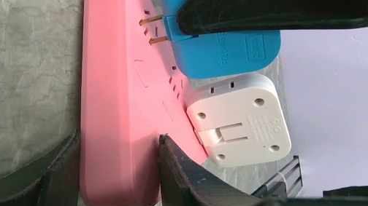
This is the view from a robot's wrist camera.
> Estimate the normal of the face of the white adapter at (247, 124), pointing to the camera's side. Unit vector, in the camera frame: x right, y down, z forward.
(-0.16, 0.58, -0.80)
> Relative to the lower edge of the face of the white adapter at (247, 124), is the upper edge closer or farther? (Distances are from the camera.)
closer
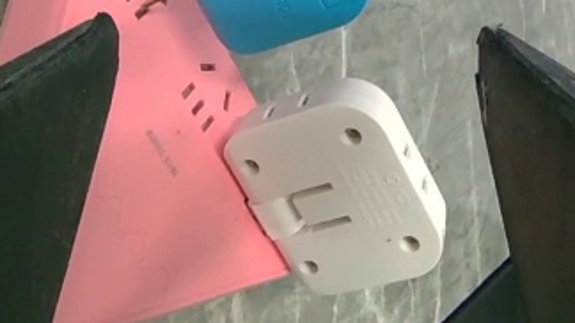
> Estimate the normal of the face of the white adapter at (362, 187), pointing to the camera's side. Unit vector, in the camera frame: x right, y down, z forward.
(-0.35, 0.52, -0.78)
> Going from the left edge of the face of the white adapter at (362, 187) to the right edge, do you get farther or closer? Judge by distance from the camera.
closer
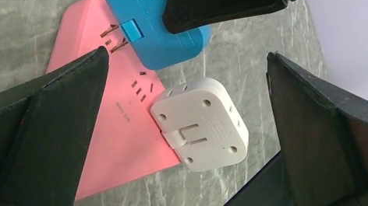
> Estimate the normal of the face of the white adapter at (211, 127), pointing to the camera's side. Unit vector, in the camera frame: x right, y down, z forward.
(-0.30, 0.60, -0.74)
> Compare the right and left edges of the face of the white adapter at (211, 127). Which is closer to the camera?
the right edge
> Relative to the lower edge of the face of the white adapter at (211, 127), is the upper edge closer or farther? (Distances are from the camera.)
closer
